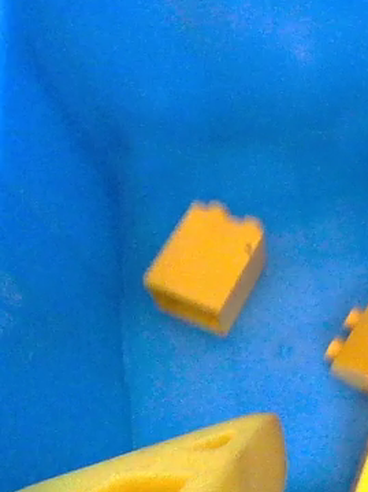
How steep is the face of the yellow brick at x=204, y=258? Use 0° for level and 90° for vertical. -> 3 deg
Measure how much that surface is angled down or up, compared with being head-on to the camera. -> 22 deg up
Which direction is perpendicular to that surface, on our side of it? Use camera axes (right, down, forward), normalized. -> (-0.12, -0.39, -0.91)
